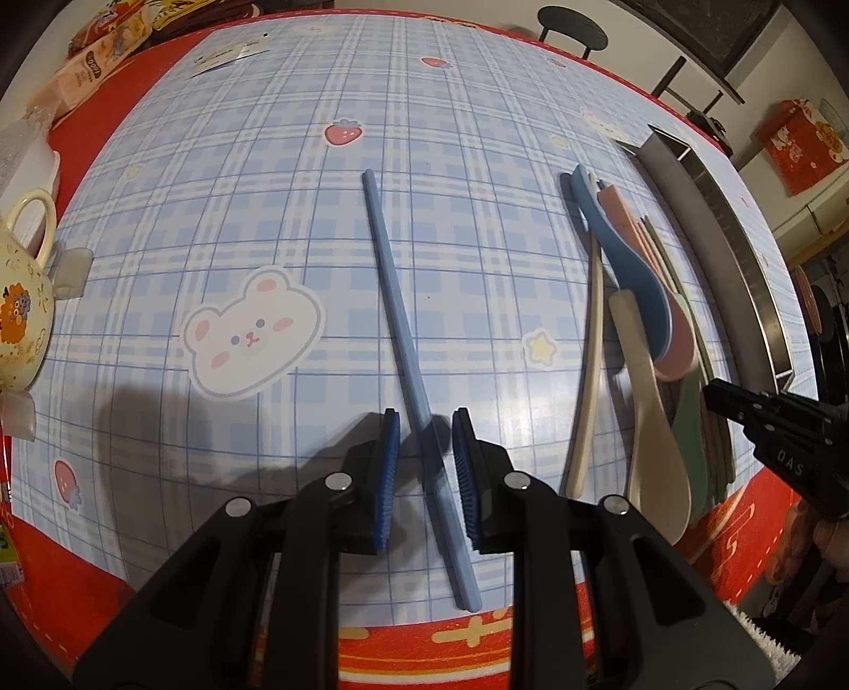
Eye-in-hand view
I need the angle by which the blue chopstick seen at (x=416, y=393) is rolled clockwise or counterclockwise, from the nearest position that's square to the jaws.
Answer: 16° counterclockwise
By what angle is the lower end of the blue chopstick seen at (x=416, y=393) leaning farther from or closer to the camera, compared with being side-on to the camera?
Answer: 10° closer to the camera
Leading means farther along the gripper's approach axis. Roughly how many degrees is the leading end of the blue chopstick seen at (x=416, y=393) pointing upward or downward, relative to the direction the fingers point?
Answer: 60° upward
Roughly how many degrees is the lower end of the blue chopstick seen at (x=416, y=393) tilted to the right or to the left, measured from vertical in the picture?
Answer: 14° to the right
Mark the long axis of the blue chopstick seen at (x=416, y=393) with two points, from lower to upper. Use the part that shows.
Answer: (x=474, y=611) and (x=365, y=170)
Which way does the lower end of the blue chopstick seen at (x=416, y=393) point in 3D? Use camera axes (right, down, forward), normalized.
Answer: [0.24, 0.94, -0.23]
